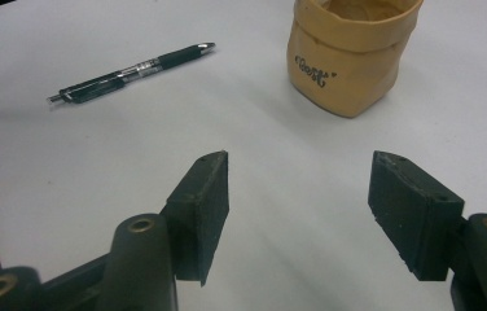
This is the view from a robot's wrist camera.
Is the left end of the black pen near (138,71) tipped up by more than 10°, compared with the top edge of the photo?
No
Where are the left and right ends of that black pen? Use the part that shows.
(49,104) and (214,44)
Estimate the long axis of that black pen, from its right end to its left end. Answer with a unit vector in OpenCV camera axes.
(-0.88, 0.44, -0.18)
